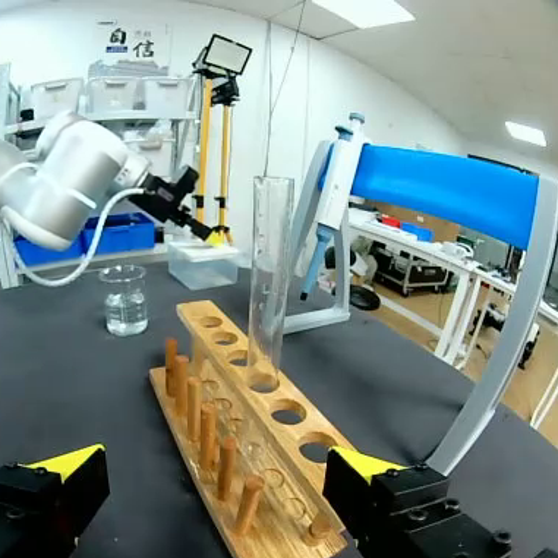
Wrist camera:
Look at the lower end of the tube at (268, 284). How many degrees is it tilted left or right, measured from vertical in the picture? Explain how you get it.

Ends: lower (259, 391); upper (273, 178)
Result: 4 degrees left

